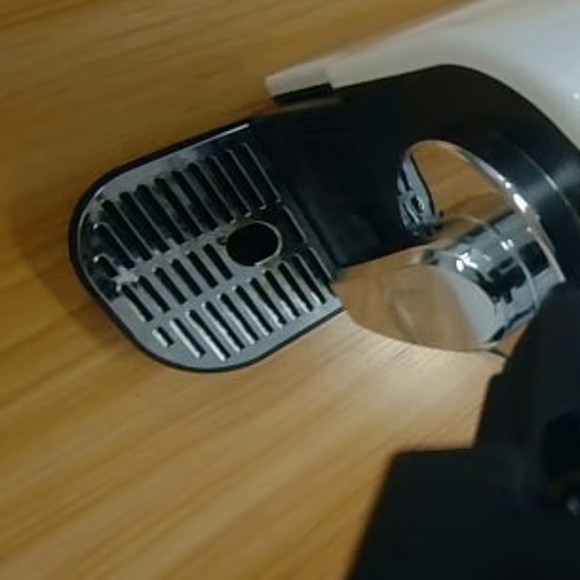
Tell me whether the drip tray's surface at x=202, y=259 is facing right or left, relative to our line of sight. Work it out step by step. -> Normal (right, down, forward): (0.32, 0.17, -0.93)
Result: Right
